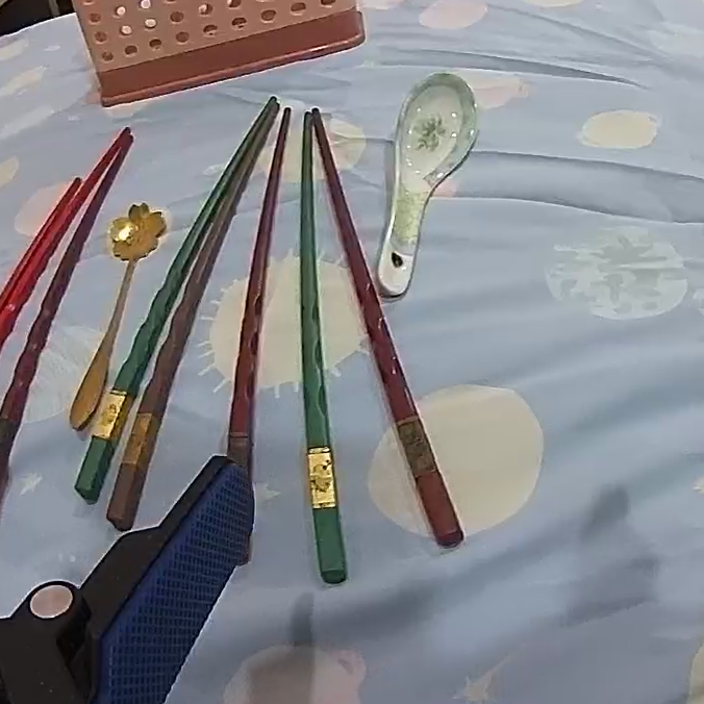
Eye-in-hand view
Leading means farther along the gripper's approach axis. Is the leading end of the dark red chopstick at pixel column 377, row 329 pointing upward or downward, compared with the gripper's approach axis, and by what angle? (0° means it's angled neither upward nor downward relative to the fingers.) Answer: 30 degrees up
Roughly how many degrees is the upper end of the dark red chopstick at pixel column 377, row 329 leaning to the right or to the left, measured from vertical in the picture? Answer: 18 degrees left
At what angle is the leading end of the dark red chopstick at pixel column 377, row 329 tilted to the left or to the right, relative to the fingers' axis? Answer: 25 degrees left
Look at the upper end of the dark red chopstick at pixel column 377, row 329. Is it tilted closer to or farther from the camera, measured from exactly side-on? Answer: farther
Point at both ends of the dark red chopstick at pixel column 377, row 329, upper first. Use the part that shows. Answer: column 314, row 109 and column 452, row 546
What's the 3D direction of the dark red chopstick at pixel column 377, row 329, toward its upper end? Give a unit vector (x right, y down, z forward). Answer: [-0.20, -0.73, 0.66]
